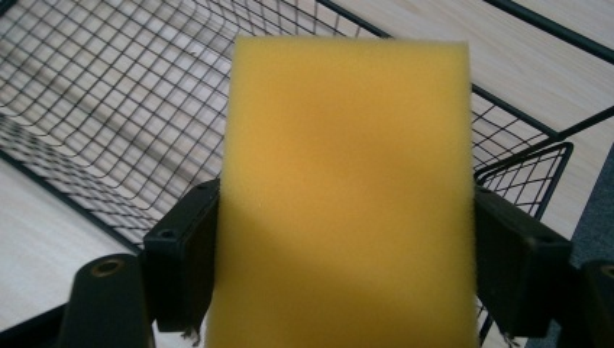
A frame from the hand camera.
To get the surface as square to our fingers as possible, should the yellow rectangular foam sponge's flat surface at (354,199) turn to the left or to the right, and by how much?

turn it right by 1°

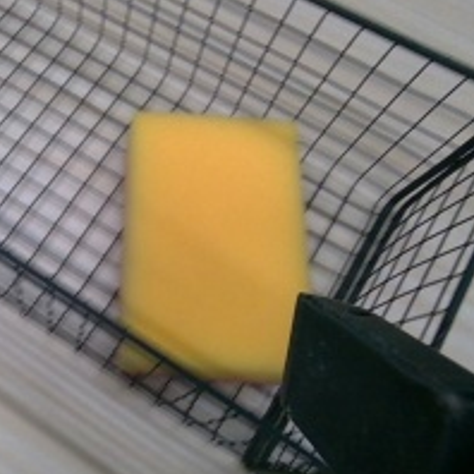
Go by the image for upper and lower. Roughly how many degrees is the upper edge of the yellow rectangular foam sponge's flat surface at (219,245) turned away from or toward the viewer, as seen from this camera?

away by 23°

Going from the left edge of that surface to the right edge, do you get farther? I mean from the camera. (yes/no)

yes

